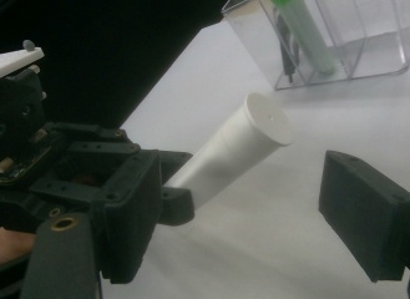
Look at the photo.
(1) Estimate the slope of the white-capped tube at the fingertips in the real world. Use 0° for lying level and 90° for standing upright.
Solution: 20°
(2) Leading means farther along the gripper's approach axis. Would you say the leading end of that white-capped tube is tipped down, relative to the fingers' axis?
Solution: Yep
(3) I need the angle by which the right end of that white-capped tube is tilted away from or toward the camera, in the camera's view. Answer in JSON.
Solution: {"direction": "toward", "degrees": 40}
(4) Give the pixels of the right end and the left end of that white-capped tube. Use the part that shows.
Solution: column 280, row 109 and column 178, row 198
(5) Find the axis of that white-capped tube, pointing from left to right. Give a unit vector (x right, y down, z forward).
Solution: [0.54, -0.53, -0.65]
